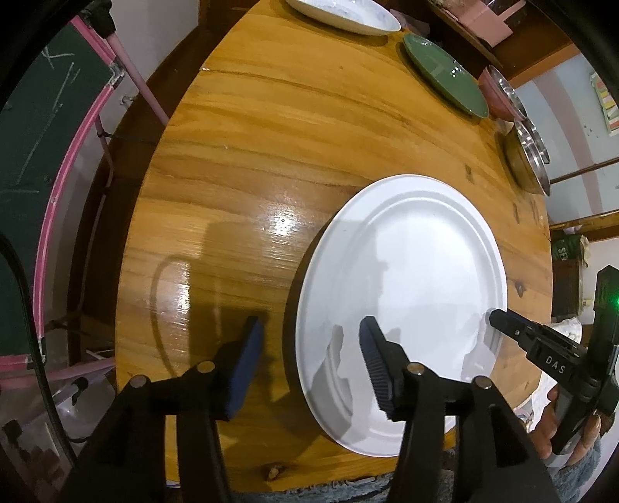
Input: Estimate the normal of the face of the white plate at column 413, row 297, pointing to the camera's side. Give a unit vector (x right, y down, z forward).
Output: (0.30, -0.11, -0.95)
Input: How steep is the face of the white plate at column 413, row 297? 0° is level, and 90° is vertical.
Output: 2 degrees
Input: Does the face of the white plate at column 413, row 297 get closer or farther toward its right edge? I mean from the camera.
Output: Farther
